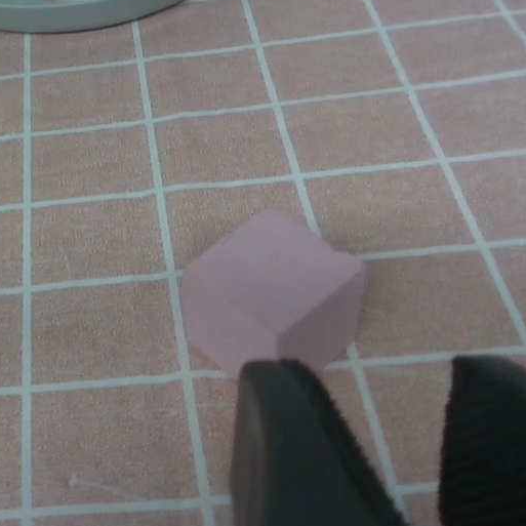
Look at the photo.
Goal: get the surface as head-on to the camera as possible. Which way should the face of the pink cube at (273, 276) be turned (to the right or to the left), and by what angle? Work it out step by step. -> Normal (right, down, forward): [0.03, -0.66, -0.75]
Result: Turn it to the left by 3 degrees.
